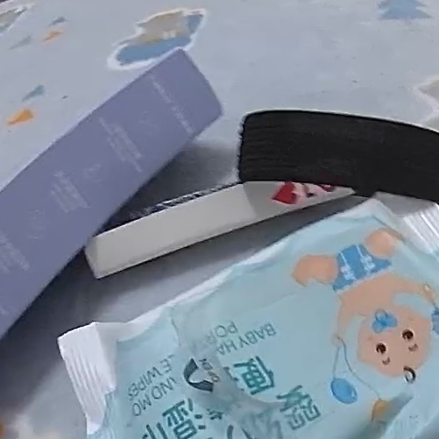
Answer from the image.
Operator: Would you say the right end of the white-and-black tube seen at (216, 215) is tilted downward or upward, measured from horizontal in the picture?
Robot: Upward.
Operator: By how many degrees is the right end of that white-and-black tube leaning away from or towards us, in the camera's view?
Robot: 1° away from us.
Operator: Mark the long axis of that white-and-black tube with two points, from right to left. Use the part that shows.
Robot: (348, 179) and (86, 258)
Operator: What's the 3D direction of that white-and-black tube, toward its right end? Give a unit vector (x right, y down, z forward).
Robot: [0.96, -0.28, 0.01]
